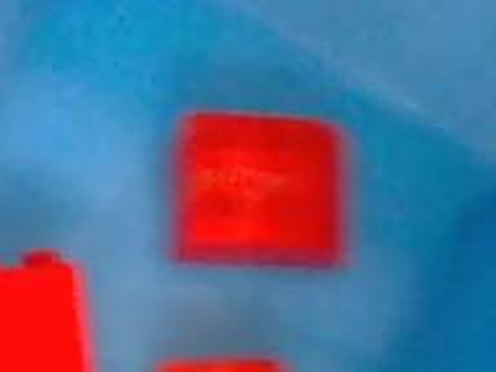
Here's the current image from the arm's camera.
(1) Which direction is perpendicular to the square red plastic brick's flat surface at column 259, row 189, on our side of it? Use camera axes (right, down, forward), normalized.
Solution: x=0.32, y=-0.30, z=-0.90
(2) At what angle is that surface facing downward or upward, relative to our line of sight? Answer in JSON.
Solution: {"direction": "up", "degrees": 18}
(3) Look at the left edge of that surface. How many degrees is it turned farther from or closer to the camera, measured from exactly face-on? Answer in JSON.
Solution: {"direction": "closer", "degrees": 20}
